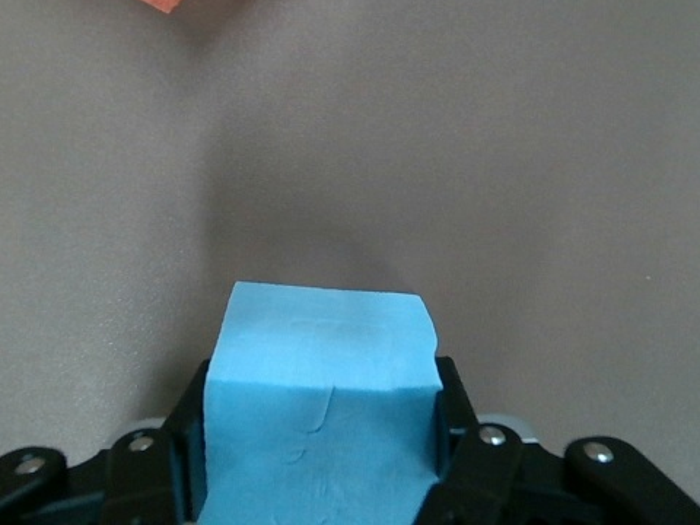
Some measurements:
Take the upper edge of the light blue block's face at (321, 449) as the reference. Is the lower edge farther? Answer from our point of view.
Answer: yes
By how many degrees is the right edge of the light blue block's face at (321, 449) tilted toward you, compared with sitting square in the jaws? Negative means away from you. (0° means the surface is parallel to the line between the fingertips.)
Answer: -5
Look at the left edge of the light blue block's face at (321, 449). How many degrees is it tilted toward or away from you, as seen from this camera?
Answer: 2 degrees toward
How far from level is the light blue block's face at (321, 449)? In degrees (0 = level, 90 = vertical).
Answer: 11 degrees
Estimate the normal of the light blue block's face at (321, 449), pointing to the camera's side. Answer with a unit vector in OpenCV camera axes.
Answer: x=0.08, y=0.13, z=-0.99
